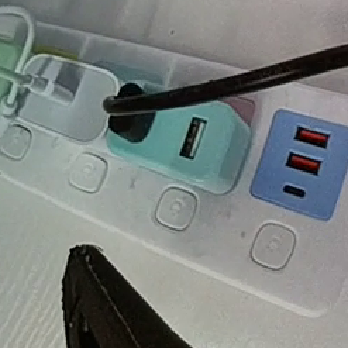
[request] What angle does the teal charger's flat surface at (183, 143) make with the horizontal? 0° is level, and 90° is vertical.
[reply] 8 deg
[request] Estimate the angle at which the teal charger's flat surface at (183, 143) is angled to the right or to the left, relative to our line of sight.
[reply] 10 deg to the left
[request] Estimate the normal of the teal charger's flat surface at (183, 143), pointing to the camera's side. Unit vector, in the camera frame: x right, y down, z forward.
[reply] (-0.19, 0.01, -0.98)
